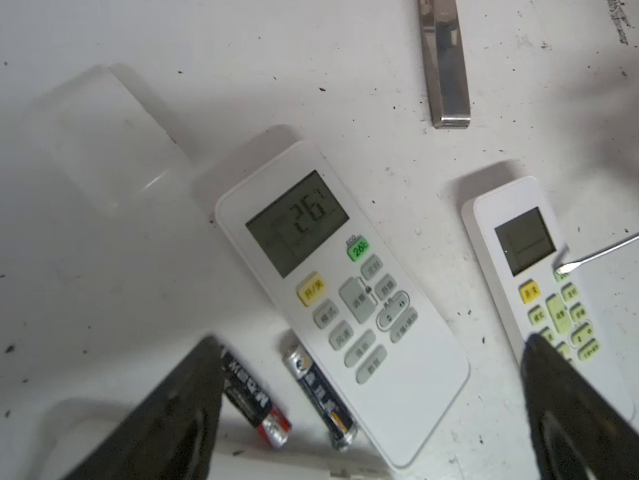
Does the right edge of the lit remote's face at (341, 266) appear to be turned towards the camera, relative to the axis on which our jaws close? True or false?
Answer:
false
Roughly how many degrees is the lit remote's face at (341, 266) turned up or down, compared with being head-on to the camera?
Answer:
up by 1°
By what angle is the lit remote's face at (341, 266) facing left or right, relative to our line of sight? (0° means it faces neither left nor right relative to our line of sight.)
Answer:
right by 17°
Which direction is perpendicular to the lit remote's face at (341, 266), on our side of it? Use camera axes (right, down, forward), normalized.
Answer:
x=0.24, y=-0.08, z=-0.97
